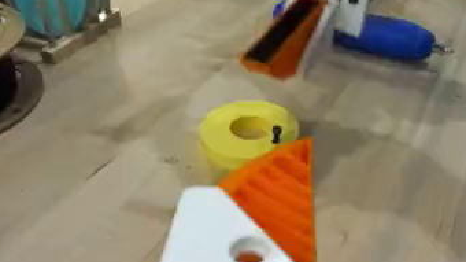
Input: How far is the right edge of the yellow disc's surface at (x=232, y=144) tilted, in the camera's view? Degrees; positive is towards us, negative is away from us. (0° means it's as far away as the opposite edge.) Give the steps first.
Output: Normal (right, down, forward): x=-0.04, y=-0.80, z=-0.60
Result: 4
